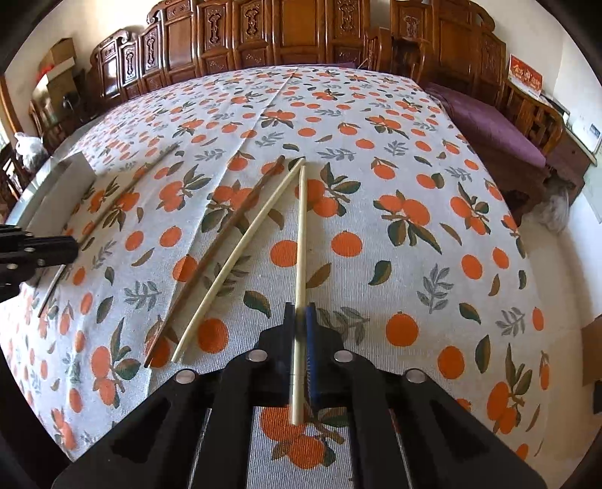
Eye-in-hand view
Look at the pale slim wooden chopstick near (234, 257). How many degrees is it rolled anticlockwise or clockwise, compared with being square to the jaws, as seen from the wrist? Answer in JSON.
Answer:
{"direction": "clockwise", "degrees": 32}
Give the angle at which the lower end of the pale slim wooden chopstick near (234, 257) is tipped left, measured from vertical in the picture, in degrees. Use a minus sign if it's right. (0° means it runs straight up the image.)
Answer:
33
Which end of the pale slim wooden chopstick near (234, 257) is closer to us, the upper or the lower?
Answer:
lower
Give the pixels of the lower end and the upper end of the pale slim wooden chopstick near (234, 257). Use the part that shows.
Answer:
(173, 362) and (304, 157)
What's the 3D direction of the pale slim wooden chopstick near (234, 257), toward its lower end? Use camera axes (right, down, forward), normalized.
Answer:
x=-0.40, y=0.77, z=-0.50
